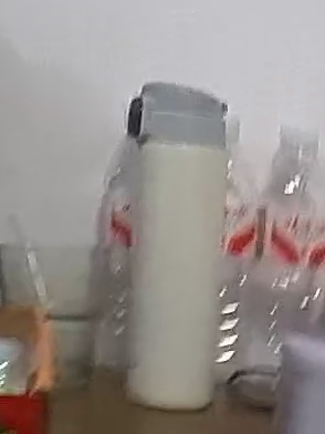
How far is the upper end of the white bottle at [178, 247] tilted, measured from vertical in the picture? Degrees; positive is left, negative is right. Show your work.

Ends: upper [182, 87]; lower [168, 409]
Result: -3

